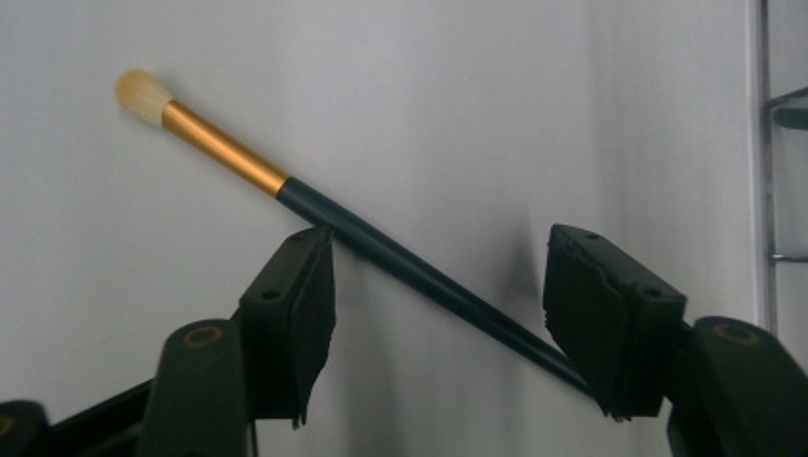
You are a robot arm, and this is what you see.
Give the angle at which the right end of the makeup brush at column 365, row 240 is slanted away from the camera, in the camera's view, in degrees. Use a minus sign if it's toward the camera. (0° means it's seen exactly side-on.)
0
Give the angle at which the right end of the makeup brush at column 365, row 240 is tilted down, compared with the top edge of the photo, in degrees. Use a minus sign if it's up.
33
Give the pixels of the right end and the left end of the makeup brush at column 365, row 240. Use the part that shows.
column 593, row 388 and column 118, row 79
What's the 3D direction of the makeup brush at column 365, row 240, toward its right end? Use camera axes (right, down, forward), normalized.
[0.83, 0.55, 0.06]
